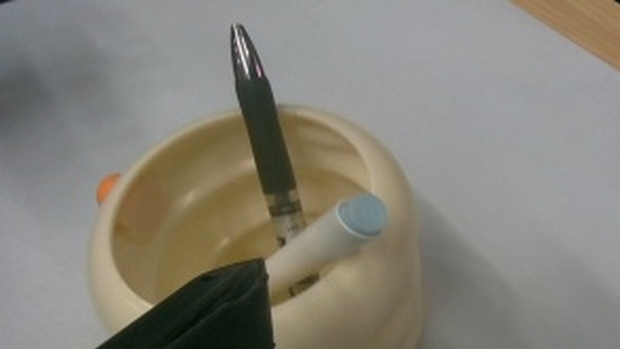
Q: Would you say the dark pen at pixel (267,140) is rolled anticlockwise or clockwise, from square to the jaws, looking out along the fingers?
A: anticlockwise
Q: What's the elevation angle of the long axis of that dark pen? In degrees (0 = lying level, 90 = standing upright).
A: 50 deg
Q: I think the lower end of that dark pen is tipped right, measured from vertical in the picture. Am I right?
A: yes
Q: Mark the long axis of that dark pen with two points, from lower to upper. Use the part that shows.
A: (294,242) and (236,23)
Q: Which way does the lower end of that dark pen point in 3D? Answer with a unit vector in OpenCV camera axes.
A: (0.21, 0.97, 0.13)
